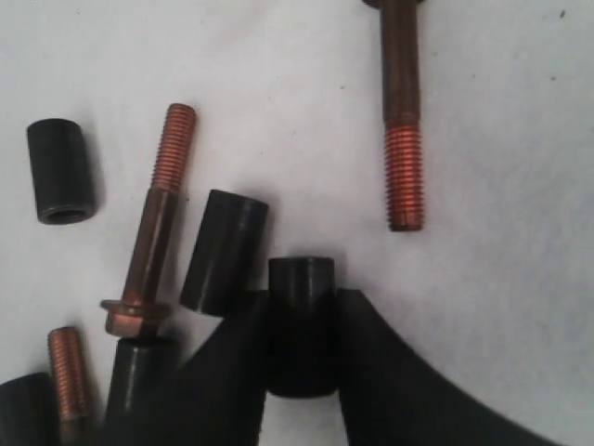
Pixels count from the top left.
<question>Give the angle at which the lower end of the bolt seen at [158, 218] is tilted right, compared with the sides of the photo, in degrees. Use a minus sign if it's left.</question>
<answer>-13</answer>
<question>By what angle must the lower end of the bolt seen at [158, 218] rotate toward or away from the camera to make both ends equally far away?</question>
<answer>Turn it 4 degrees away from the camera.</answer>
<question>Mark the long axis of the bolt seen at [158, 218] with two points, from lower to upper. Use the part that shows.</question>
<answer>[131, 338] and [183, 104]</answer>
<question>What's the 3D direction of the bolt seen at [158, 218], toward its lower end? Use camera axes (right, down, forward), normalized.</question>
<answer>x=-0.17, y=0.98, z=-0.11</answer>
